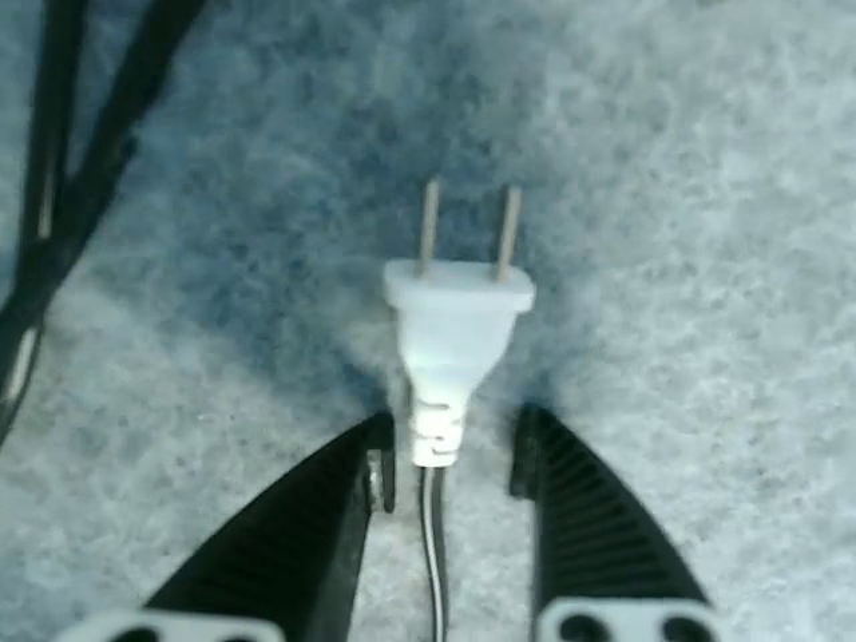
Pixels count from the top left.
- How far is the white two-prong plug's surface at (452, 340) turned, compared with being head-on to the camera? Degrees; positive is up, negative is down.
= -29
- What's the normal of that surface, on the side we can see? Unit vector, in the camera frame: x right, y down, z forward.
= (-0.01, 0.45, -0.89)
